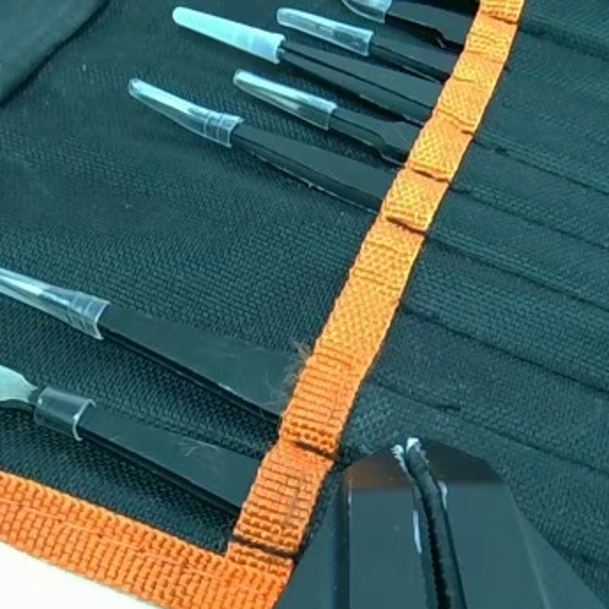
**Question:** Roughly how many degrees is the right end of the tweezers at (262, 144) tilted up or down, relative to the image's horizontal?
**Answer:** down by 22 degrees

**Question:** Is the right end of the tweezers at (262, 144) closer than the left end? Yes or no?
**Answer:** yes

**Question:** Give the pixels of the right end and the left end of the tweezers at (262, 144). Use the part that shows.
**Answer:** (386, 195) and (128, 89)

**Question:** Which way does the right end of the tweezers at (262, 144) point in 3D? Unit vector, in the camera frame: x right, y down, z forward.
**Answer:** x=0.87, y=0.39, z=-0.29

